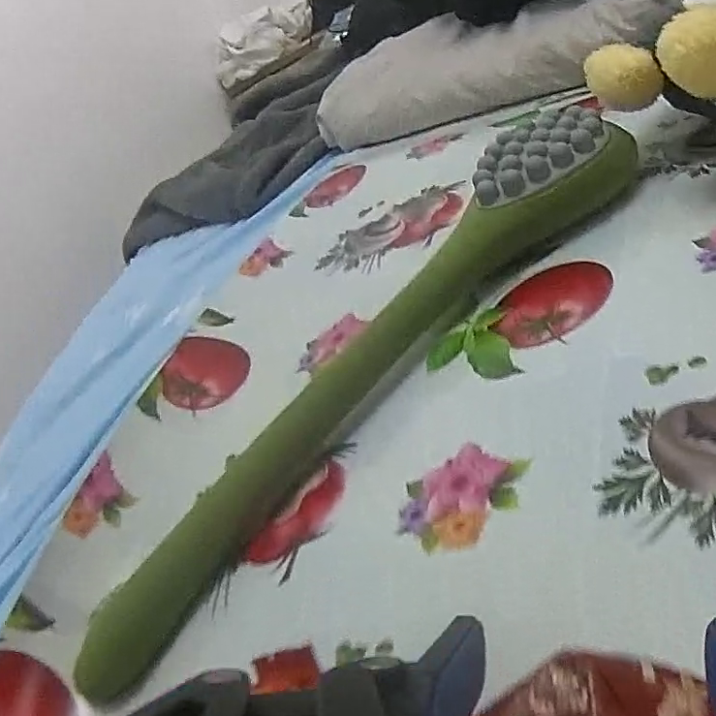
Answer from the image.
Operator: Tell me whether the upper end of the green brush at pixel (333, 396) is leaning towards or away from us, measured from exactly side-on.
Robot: away
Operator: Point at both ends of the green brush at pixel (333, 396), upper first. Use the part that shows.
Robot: (617, 120) and (89, 702)
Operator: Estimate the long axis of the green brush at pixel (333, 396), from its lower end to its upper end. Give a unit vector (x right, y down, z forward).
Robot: x=0.67, y=-0.70, z=0.26
